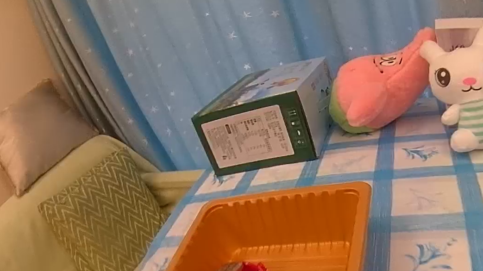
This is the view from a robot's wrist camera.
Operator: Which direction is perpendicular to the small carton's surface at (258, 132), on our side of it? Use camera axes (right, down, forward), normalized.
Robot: [-0.36, 0.41, -0.84]
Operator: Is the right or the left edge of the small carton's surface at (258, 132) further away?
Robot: left
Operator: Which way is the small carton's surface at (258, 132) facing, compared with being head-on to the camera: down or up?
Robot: down
